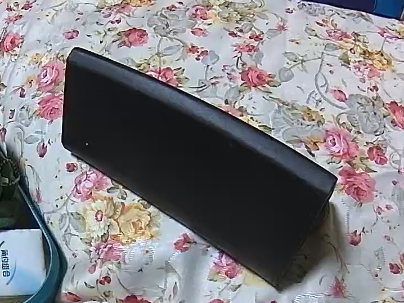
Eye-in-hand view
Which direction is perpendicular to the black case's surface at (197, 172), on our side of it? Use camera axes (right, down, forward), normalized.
[-0.51, 0.35, -0.79]

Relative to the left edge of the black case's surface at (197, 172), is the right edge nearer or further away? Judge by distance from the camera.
Nearer

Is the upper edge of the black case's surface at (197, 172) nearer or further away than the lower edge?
Nearer

